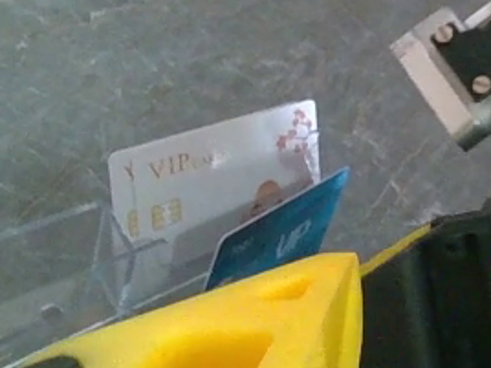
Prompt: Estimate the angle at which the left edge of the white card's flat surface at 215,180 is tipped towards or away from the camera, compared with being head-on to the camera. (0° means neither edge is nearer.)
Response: towards by 36 deg

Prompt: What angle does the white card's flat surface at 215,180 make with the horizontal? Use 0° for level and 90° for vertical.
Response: 49 deg

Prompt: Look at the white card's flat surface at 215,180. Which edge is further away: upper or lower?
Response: lower

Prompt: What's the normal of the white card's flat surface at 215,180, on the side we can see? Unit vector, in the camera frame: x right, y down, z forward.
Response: [0.61, 0.13, -0.78]

